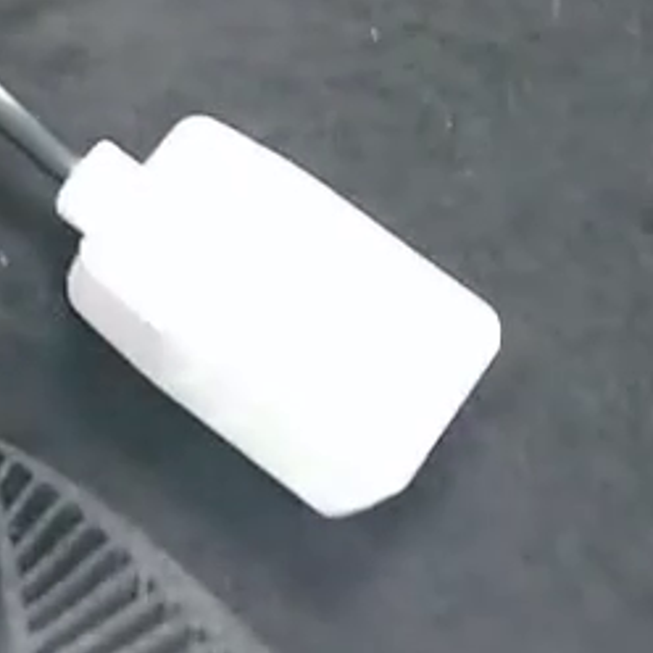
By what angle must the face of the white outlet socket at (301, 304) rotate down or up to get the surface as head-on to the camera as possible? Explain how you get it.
Normal (right, down, forward): x=0.28, y=-0.30, z=-0.91
Result: Turn it down by 19°.
